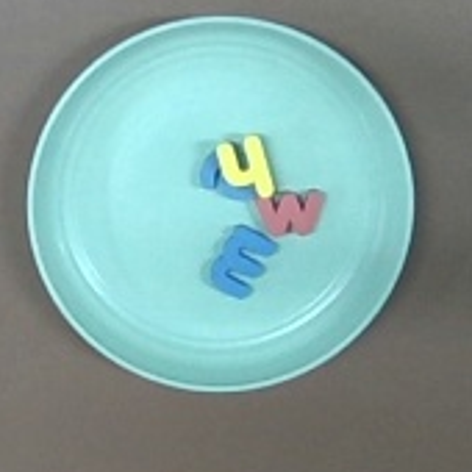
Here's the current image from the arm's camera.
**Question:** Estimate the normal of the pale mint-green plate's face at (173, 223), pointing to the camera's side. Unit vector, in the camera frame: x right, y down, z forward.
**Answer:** (0.05, 0.25, -0.97)

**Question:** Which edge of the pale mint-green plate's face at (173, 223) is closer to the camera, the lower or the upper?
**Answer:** Upper.

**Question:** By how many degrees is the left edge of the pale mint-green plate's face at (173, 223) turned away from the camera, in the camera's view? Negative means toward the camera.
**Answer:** 0

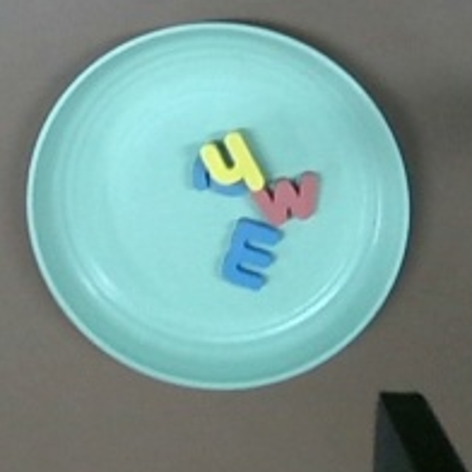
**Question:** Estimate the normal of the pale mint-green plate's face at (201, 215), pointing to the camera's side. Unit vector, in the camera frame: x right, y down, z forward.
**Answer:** (-0.05, 0.32, -0.95)

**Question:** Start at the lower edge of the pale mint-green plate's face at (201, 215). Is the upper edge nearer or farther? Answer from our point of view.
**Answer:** Nearer.

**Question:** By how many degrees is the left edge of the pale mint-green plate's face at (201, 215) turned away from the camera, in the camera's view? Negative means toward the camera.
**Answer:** 5

